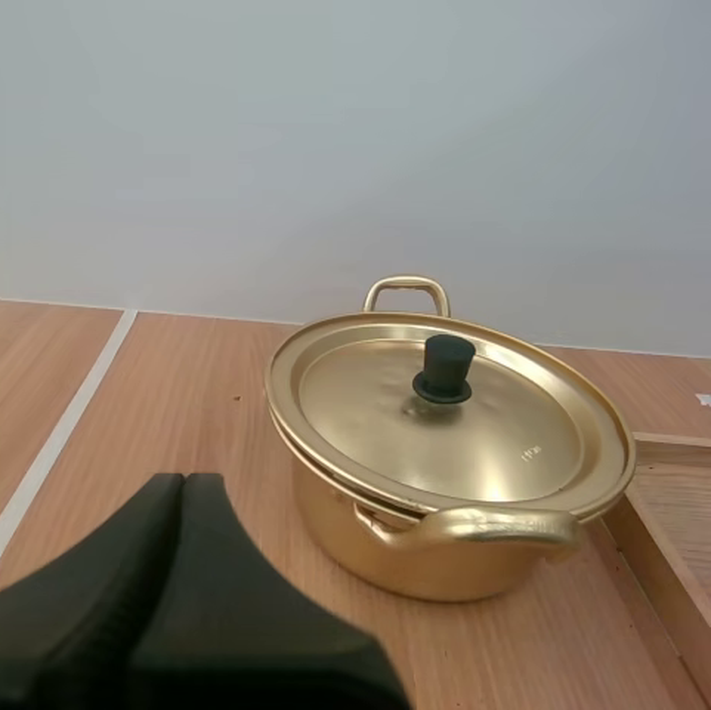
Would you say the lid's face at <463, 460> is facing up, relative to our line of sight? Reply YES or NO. YES
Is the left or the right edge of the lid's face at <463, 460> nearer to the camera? The left edge.
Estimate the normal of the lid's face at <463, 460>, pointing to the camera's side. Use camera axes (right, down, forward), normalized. x=0.14, y=-0.86, z=-0.50
